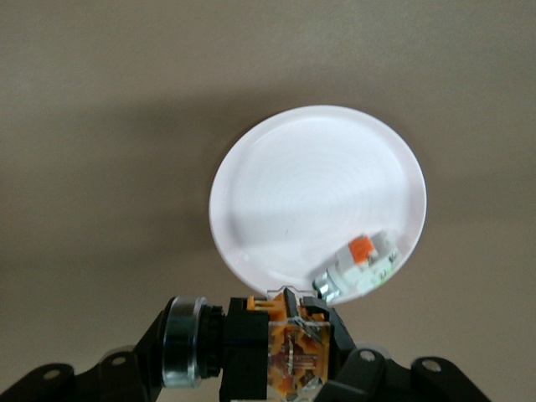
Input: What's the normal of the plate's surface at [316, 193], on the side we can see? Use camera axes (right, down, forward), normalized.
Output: [-0.03, 0.37, -0.93]
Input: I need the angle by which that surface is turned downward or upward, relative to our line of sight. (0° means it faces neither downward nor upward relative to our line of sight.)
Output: 20° down
